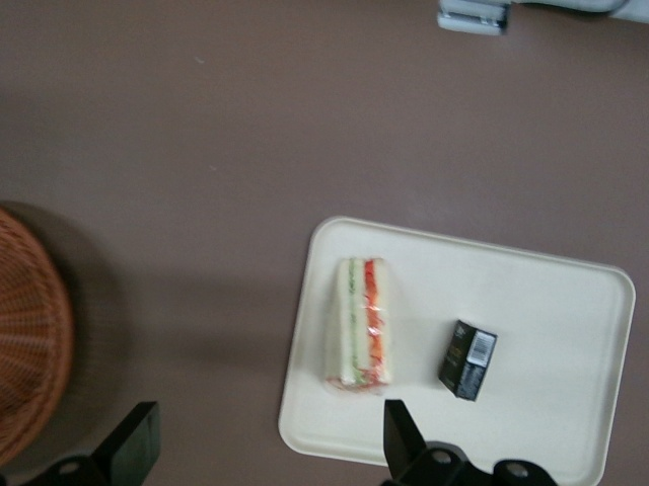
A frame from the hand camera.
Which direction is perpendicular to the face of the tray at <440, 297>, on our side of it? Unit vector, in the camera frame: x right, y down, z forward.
x=0.04, y=-0.02, z=-1.00
